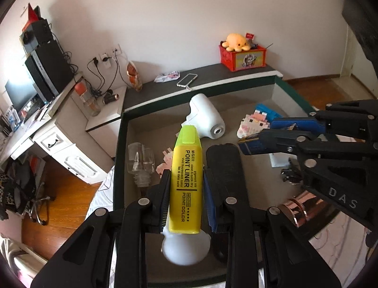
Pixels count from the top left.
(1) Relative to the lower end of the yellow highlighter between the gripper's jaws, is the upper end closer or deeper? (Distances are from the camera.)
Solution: deeper
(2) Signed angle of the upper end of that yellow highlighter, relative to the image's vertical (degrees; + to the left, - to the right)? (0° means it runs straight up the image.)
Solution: -4
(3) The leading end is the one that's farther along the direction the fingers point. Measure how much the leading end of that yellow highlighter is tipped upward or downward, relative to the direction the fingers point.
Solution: 38° up
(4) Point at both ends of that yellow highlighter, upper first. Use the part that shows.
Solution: (190, 125) and (183, 234)
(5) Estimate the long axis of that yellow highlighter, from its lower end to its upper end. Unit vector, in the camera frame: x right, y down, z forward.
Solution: x=0.05, y=-0.83, z=0.56
